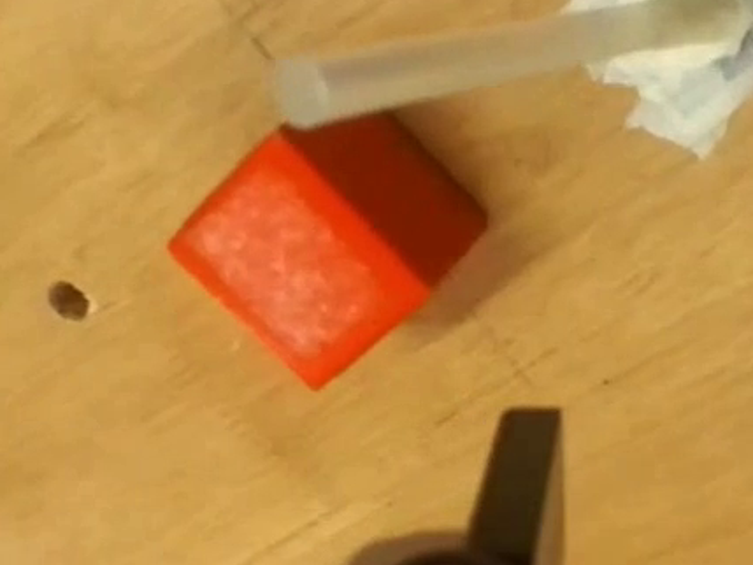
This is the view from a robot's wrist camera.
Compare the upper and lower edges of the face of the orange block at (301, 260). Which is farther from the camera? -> The lower edge
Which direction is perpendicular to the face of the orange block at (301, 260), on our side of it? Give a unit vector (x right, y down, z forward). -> (-0.42, 0.45, -0.79)
